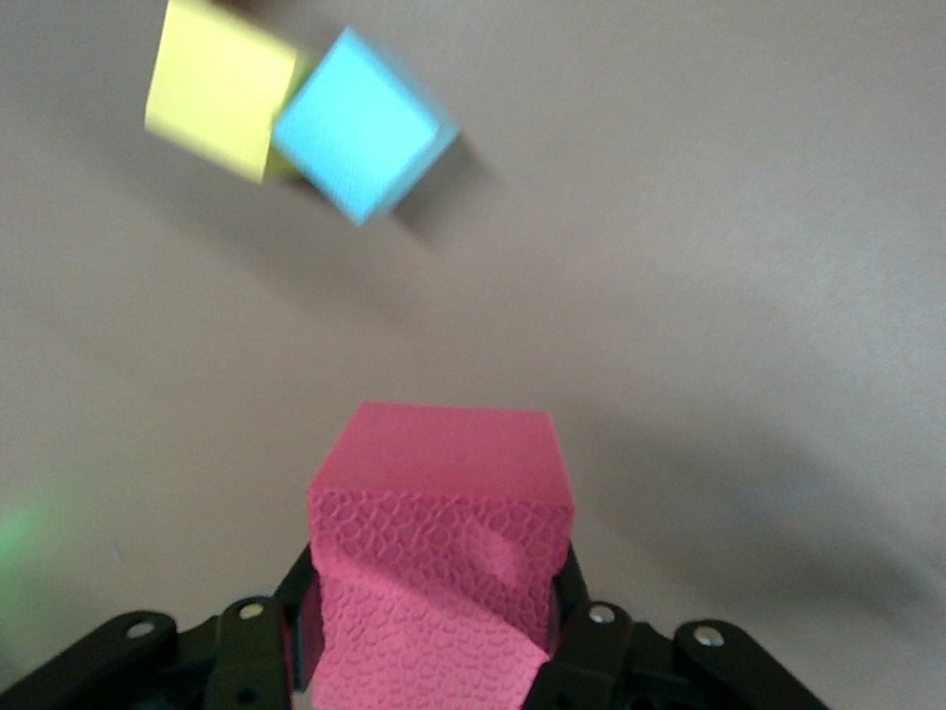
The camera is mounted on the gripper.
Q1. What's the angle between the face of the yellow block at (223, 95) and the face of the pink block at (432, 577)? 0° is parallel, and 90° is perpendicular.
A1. 11 degrees.

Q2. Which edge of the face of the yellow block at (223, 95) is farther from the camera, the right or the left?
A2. The left edge.

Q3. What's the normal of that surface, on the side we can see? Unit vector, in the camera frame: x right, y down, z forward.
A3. x=-0.10, y=0.36, z=-0.93

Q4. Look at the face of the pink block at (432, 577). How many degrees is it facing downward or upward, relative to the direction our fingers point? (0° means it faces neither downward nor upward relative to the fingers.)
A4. Downward by 6 degrees.

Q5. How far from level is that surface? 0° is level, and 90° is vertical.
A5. 12 degrees.

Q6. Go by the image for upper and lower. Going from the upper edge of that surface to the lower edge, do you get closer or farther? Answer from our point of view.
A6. Farther.

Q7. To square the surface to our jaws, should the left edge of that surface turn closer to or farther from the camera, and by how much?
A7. Turn it closer to the camera by 1 degree.

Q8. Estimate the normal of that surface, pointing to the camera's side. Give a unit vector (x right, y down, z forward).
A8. x=-0.02, y=0.19, z=-0.98

